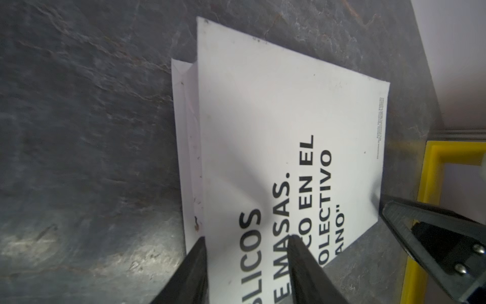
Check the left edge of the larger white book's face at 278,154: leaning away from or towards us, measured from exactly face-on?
towards

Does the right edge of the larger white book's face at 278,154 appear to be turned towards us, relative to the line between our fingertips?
no

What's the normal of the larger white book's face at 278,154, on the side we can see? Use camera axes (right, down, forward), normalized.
x=0.54, y=0.06, z=-0.84

